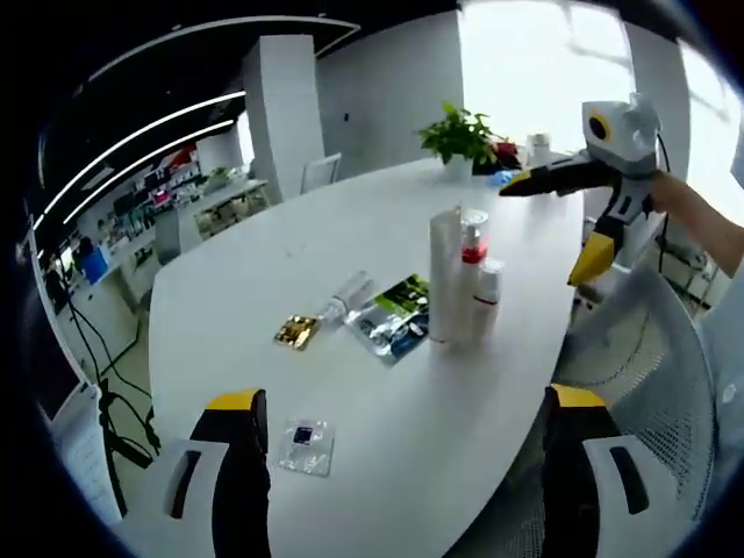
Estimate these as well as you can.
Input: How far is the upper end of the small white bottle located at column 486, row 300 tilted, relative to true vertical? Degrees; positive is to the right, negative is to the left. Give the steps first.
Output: Ends: upper column 491, row 258; lower column 478, row 342
Axis, lower to upper (right, down, forward): [-0.13, -0.86, -0.50]
Up: [-0.14, -0.81, -0.56]
Result: -2
